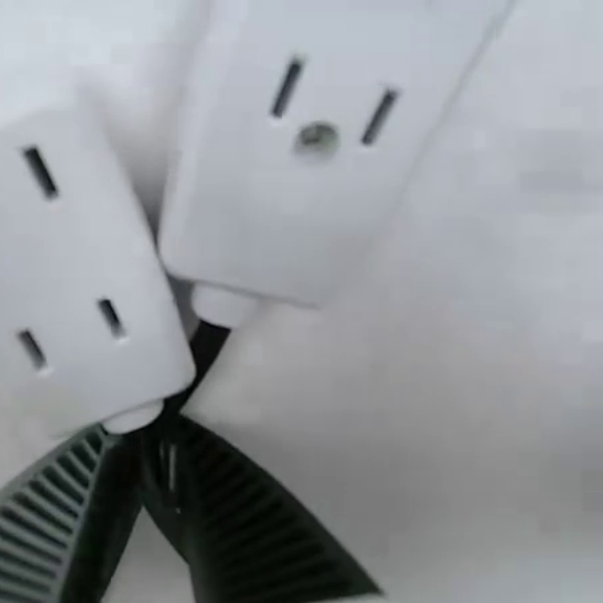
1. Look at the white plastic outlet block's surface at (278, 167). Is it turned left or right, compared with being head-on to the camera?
Right
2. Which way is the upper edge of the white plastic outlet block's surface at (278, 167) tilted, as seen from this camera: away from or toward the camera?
Toward
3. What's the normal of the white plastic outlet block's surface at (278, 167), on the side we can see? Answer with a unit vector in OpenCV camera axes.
[0.16, 0.55, -0.82]
